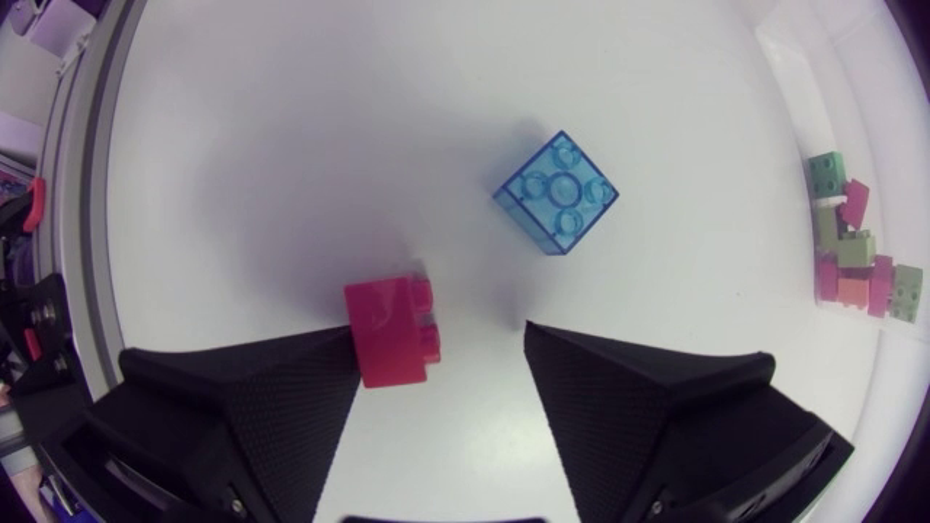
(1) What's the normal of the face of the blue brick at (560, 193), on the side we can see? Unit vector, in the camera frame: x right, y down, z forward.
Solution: (0.06, 0.01, -1.00)
